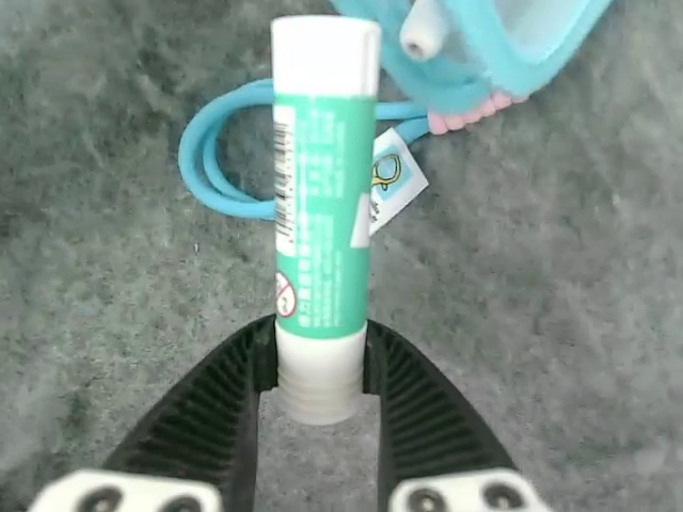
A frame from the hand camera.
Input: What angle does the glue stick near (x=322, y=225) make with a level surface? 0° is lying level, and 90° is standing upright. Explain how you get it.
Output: Ends: upper (x=326, y=15); lower (x=318, y=424)
Axis, lower to upper (right, down, forward): [0.04, -0.91, -0.41]
Up: [0.07, 0.18, -0.98]
Result: 14°.
